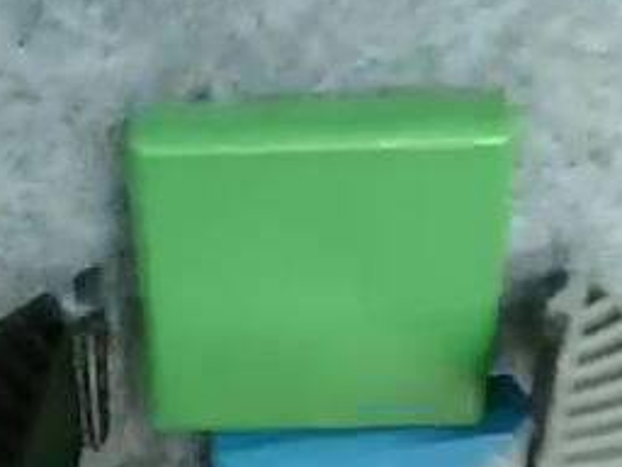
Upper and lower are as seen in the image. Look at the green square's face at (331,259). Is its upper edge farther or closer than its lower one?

Closer.

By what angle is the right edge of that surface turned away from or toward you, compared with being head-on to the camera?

Away by 7°.

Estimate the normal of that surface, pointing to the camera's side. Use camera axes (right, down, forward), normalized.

x=0.09, y=0.53, z=-0.84

